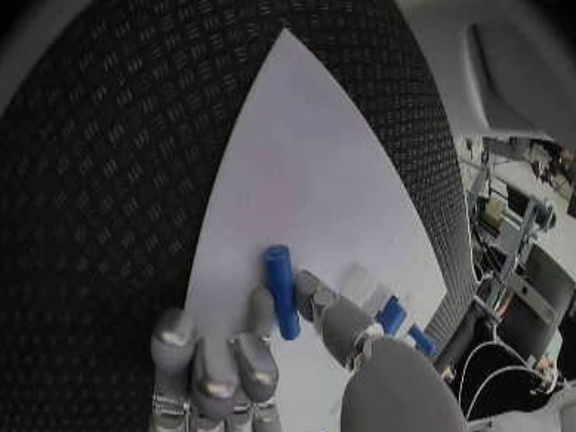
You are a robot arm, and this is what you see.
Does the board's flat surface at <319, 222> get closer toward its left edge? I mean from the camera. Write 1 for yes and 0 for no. 1
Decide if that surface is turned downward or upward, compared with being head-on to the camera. down
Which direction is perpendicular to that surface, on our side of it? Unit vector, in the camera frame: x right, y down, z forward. [0.46, 0.21, -0.86]
